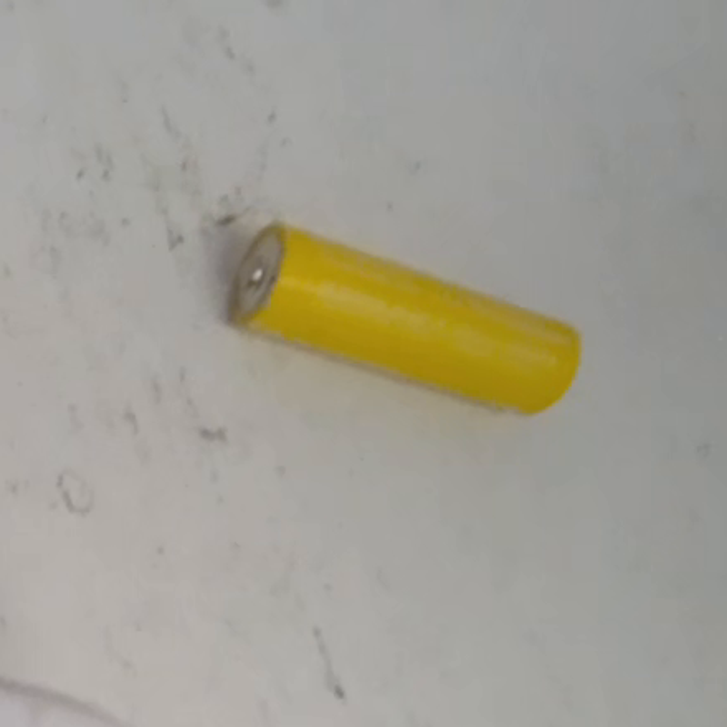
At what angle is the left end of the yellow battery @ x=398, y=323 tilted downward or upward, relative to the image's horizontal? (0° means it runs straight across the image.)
up by 19°
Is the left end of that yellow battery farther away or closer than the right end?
closer
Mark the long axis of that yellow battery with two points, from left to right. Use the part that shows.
x=238, y=269 and x=570, y=383
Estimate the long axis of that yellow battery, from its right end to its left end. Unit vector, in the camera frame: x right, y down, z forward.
x=-0.76, y=-0.30, z=-0.58
